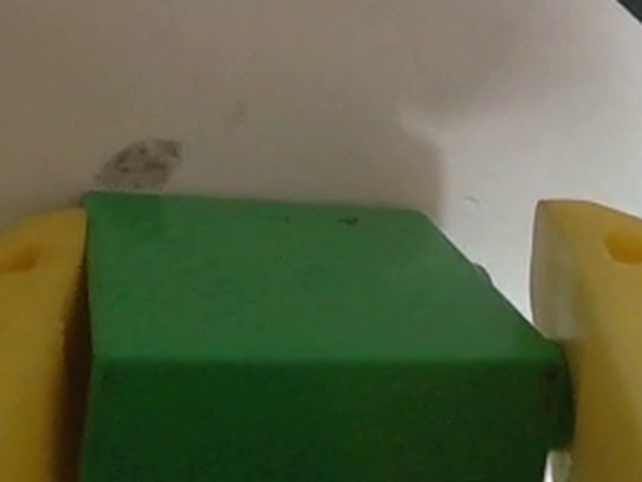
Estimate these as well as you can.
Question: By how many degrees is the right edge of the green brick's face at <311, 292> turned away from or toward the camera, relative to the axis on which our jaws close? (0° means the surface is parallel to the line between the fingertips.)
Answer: Away from the camera by 7 degrees.

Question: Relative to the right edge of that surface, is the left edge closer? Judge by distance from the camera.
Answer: Yes.

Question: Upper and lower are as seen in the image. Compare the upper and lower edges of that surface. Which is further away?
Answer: The upper edge.

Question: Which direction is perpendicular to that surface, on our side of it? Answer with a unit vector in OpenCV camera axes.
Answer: (0.13, -0.93, -0.36)

